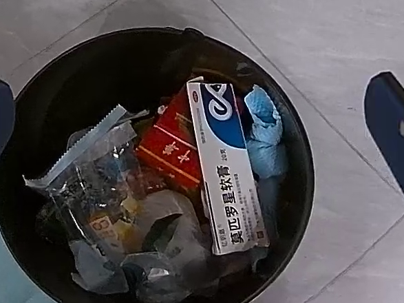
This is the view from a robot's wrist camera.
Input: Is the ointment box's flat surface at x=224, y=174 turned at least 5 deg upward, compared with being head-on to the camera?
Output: Yes.
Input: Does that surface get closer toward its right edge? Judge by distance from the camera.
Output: No.
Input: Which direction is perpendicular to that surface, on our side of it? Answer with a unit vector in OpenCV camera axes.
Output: x=0.29, y=-0.27, z=-0.92
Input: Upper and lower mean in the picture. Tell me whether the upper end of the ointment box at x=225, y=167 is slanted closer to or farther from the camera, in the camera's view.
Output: Farther.
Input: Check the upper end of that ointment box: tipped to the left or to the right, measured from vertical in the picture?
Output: Left.
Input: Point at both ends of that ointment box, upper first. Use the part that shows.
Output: x=207, y=77 and x=243, y=255
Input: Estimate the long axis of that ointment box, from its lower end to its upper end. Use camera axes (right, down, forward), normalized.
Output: x=-0.17, y=-0.96, z=0.23
